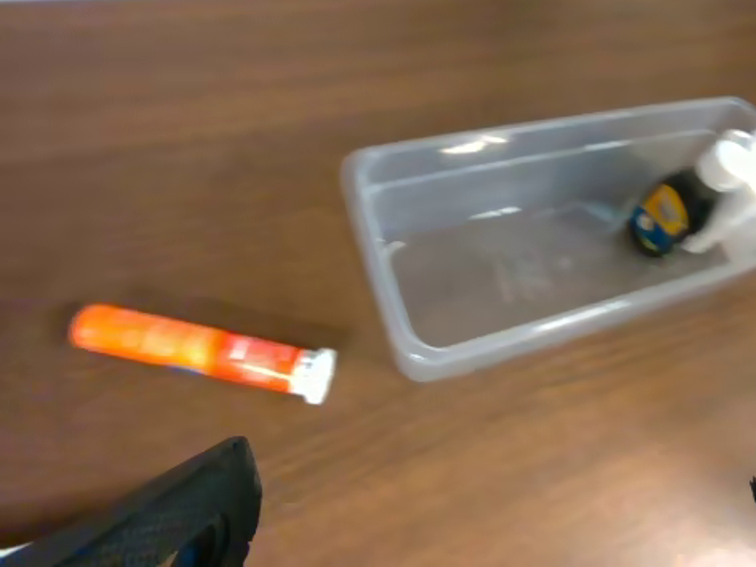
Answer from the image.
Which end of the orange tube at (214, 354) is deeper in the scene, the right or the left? The left end
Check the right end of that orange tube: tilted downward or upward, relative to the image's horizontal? Downward
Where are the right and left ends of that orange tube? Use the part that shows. (331, 381) and (70, 321)
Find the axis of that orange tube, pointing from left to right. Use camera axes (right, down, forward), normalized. x=0.96, y=0.26, z=-0.11
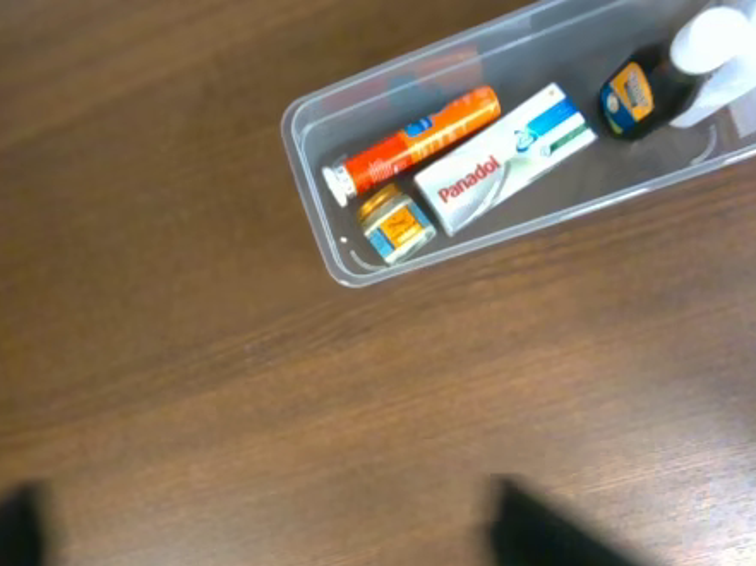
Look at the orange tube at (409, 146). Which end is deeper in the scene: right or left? The right end
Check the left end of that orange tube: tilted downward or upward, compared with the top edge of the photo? Downward
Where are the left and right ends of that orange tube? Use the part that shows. (331, 190) and (496, 98)
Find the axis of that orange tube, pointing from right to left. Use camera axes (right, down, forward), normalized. x=-0.87, y=0.48, z=-0.10
